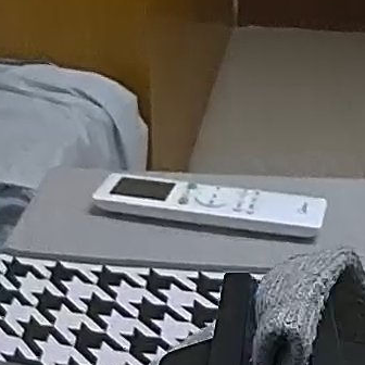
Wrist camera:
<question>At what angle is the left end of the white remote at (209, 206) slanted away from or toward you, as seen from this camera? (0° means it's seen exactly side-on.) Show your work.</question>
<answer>Ends: left (94, 190); right (324, 220)
Axis, right to left (right, down, forward): (-0.96, -0.12, 0.25)
Result: Away by 12 deg</answer>
